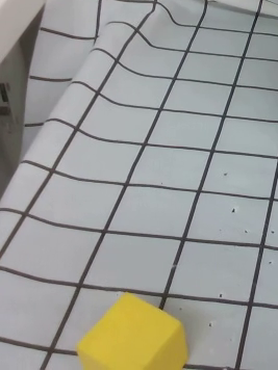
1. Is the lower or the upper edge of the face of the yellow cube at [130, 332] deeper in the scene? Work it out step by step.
Normal (right, down, forward): [-0.15, -0.70, -0.70]
Result: The upper edge.
